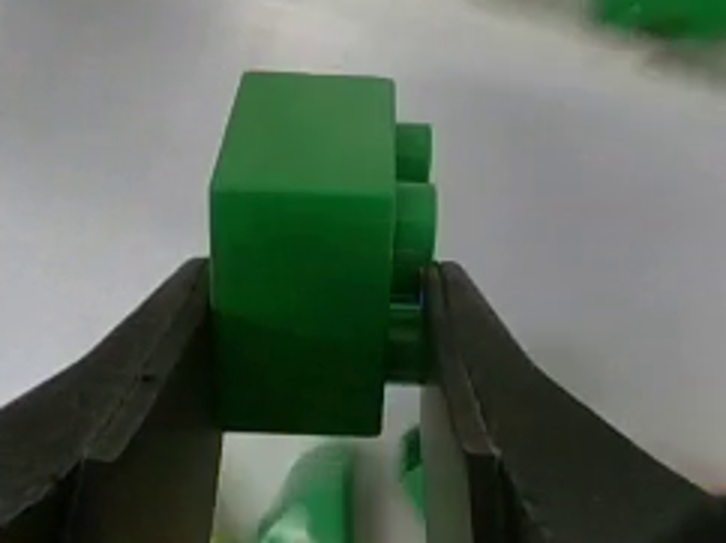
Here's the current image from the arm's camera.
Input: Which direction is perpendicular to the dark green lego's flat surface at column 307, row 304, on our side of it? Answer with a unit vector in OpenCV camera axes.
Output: [0.01, 0.55, -0.83]
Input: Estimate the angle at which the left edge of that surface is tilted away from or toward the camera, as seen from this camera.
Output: 2° away
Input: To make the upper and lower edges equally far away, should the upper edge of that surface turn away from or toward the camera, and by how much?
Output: Turn it 35° away from the camera
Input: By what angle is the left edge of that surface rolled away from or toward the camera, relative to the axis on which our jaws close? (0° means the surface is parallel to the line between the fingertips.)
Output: 1° toward
